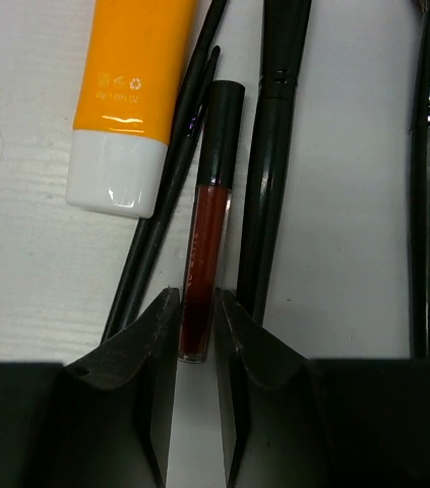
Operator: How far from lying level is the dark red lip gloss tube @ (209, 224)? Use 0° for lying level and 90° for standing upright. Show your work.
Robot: Ends: upper (228, 81); lower (189, 362)
Axis, lower to upper (right, down, forward): (0.14, -0.99, -0.04)
Up: (-0.01, 0.04, -1.00)
Result: 0 deg
